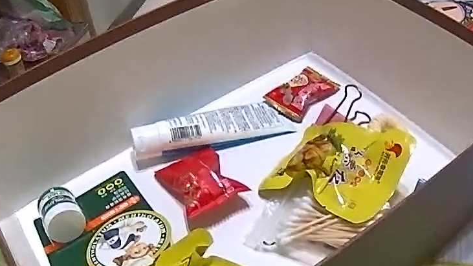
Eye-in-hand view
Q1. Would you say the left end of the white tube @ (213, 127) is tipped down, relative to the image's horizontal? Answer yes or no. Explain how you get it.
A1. Ends: left (132, 143); right (295, 114)
Result: yes

